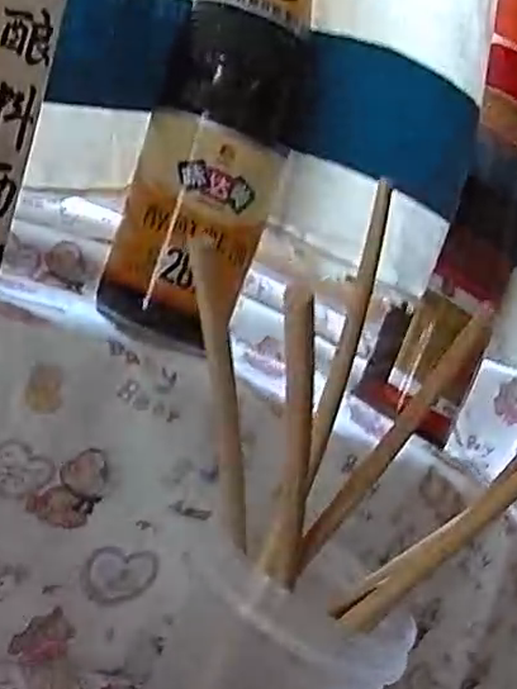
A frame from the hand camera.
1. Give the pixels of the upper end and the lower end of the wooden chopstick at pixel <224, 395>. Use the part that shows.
<200, 238> and <235, 553>
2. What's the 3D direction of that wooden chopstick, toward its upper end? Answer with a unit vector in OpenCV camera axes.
[-0.04, -0.87, -0.49]
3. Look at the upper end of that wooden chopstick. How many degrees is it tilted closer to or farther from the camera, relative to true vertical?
28 degrees closer
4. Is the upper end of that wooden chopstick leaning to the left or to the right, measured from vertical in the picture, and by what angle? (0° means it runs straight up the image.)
6 degrees left
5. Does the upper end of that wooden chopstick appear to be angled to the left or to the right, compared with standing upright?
Left
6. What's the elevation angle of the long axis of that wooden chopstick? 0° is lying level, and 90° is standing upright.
55 degrees
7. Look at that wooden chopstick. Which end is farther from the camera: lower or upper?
Lower
